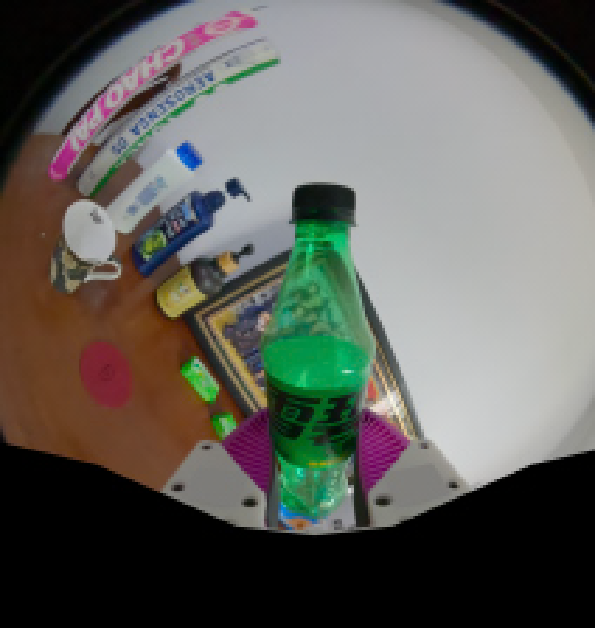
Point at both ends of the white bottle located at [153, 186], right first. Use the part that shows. [196, 151] and [114, 226]
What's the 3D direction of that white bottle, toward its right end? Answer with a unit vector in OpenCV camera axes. (0.87, -0.45, -0.19)
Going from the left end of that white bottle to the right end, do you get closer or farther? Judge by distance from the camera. closer
